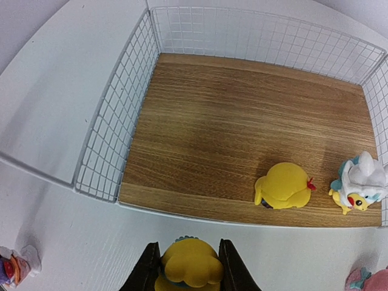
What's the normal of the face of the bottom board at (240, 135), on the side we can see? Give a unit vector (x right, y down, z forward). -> [-0.05, -0.37, -0.93]
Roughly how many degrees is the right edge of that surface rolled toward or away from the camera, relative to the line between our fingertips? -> 4° toward the camera
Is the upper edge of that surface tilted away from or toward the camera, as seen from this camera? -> away from the camera
